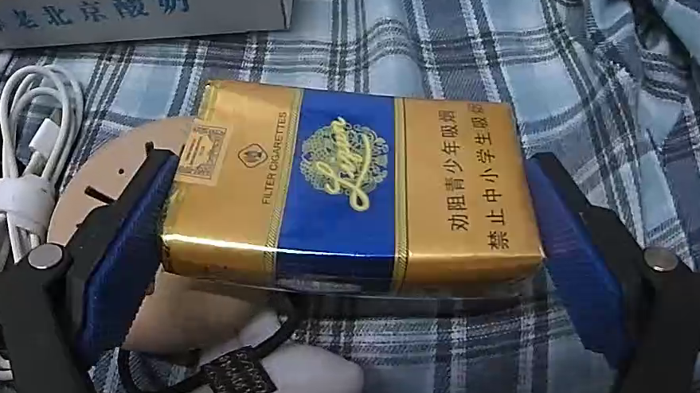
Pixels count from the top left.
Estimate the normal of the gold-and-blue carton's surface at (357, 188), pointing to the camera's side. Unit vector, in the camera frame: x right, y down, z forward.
[0.04, -0.55, -0.83]
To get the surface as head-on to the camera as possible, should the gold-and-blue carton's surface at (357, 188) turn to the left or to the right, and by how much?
turn it 4° left
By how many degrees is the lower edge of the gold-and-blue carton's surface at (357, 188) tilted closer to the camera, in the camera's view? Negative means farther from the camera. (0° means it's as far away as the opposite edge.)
34
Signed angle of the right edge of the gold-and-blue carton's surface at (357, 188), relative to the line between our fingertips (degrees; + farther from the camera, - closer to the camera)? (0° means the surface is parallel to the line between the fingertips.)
2
